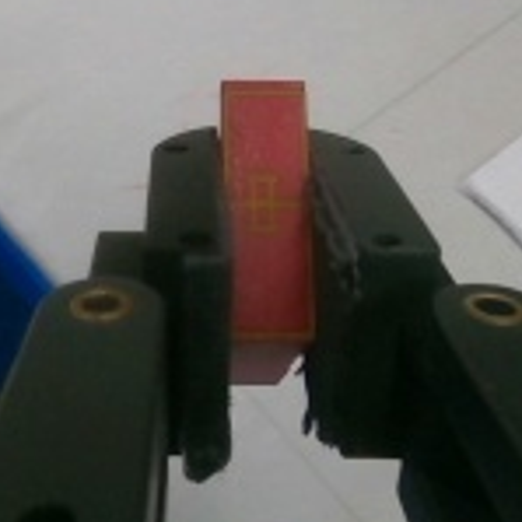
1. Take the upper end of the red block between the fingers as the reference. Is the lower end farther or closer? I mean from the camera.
Closer
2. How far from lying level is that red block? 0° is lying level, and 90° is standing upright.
10°
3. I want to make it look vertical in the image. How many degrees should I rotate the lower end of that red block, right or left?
Turn it left by 4°
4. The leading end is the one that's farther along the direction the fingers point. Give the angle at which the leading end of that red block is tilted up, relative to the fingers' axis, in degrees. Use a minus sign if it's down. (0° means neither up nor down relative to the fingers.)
59
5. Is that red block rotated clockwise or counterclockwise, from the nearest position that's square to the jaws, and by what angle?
Counterclockwise by 3°
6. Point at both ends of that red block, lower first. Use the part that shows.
(283,383) and (259,79)
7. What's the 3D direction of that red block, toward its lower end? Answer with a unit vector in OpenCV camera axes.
[0.07, 0.97, -0.24]
